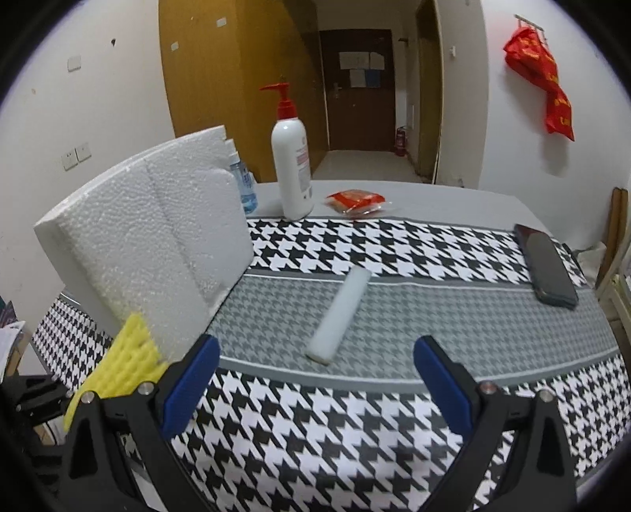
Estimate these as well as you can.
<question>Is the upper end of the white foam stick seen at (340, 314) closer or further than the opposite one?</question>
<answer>Further</answer>
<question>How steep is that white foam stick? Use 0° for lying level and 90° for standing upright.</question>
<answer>0 deg</answer>
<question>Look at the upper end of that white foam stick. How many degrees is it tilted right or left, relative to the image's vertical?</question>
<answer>Right by 27 deg</answer>
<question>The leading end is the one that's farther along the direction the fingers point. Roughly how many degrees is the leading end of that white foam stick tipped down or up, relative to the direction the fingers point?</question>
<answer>Up by 28 deg</answer>
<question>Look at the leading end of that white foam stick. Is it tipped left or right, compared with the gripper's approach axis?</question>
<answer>Right</answer>
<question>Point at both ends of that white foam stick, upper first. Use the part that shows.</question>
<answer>(363, 267) and (315, 361)</answer>
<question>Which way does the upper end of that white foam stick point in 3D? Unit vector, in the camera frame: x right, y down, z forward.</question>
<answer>[0.43, -0.58, 0.69]</answer>
